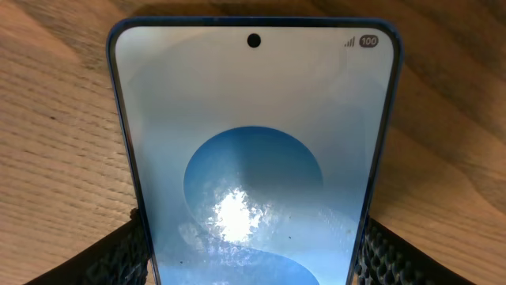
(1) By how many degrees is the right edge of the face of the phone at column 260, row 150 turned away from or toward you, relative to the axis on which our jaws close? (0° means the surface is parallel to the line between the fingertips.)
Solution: 0 degrees
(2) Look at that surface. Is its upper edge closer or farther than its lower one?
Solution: closer
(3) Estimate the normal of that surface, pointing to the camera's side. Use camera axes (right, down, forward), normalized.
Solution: x=-0.01, y=0.37, z=-0.93
